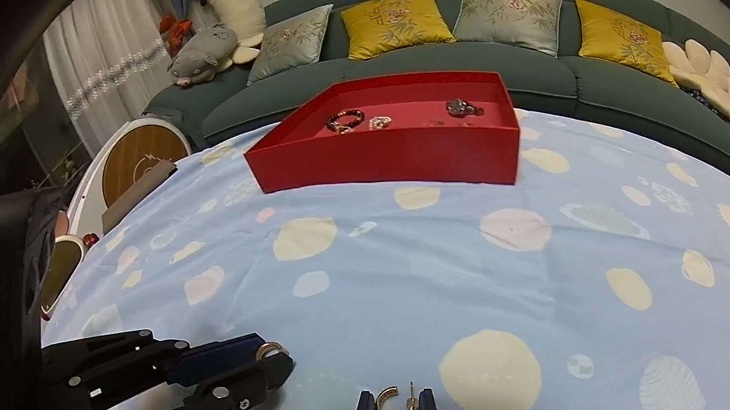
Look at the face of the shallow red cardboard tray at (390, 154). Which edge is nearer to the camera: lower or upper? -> The upper edge.
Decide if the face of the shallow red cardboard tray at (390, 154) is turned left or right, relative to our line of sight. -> Left.
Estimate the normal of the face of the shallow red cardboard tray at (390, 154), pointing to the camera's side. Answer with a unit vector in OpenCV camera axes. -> [-0.27, 0.61, -0.75]
